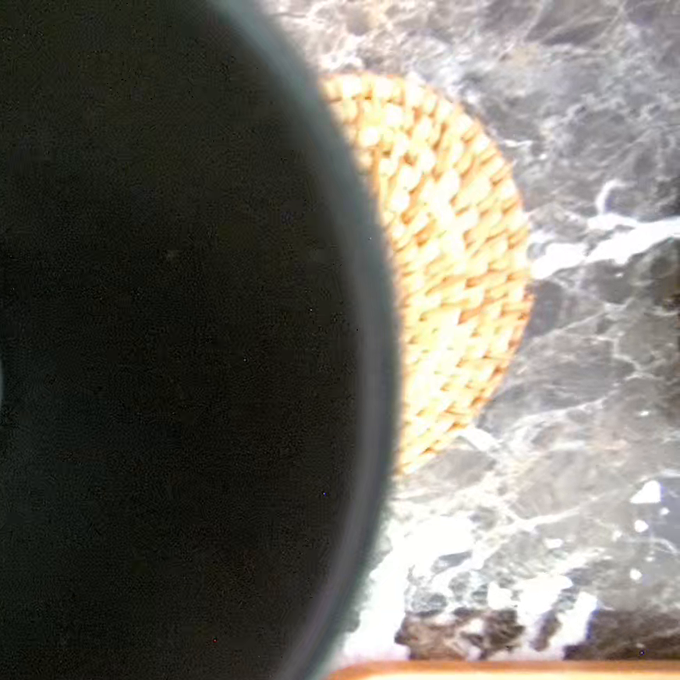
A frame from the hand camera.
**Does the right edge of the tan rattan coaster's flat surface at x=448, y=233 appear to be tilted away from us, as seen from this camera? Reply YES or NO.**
YES

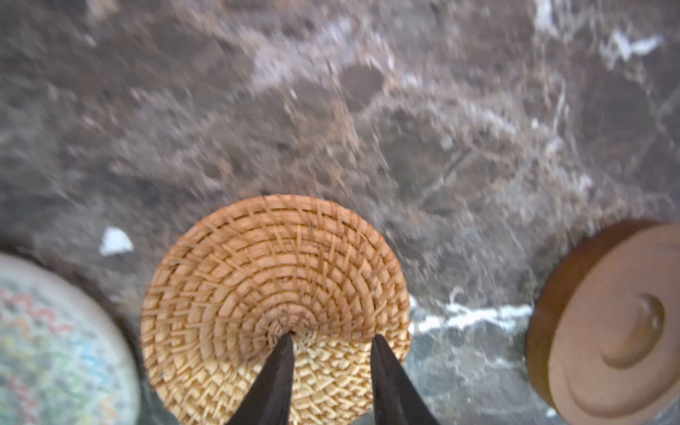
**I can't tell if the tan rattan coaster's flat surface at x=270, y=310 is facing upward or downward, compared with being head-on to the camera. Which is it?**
Downward.

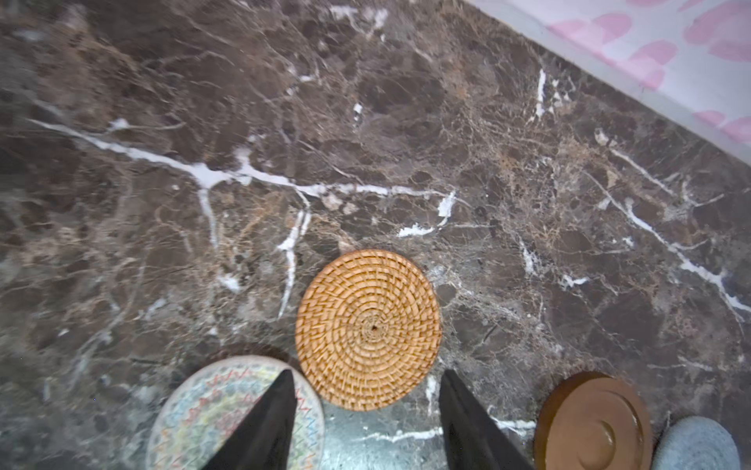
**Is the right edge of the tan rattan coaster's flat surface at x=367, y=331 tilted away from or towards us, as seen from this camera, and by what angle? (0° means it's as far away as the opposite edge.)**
Away from us by 11 degrees.

